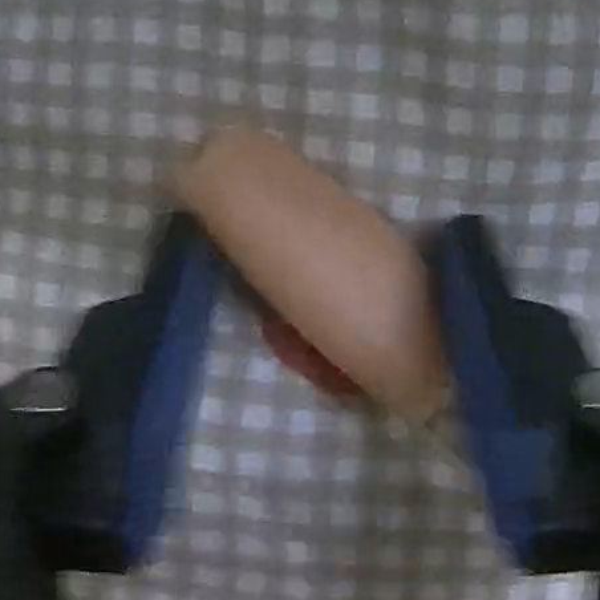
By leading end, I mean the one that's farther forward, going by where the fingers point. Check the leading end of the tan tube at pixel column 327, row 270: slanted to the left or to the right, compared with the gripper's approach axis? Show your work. Ends: upper column 211, row 133; lower column 446, row 403
Axis, lower to upper (right, down, forward): (-0.64, -0.76, 0.11)
Fingers: (0.03, -0.55, 0.83)
Result: left
